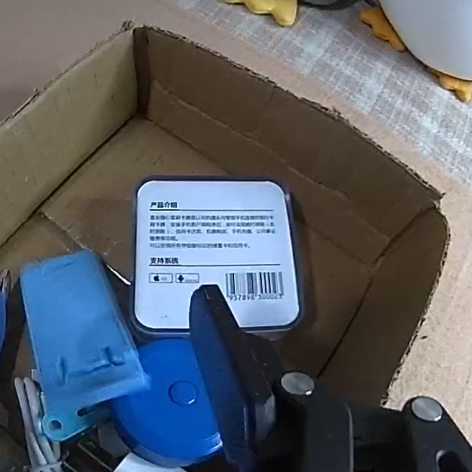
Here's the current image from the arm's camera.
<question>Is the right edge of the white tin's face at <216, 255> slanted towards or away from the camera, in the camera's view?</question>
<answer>away</answer>
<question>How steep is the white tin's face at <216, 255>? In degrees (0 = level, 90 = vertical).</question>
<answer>1 degree</answer>
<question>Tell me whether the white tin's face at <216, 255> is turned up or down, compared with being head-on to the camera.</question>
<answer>up</answer>
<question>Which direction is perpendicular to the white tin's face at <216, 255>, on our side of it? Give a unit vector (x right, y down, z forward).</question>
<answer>[0.18, -0.41, -0.89]</answer>
